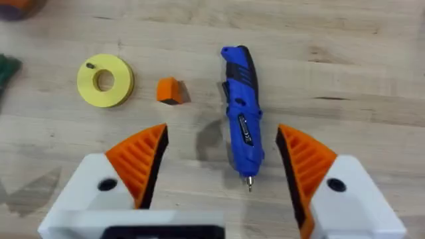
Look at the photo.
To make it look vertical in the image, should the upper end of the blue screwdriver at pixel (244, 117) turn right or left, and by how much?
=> turn it 4° right
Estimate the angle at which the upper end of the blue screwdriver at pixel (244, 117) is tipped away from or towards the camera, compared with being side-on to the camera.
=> 3° away
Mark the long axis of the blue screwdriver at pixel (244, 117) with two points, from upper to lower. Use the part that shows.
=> (238, 45) and (249, 191)
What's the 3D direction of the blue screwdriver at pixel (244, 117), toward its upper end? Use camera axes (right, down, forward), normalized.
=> (-0.07, -1.00, 0.05)
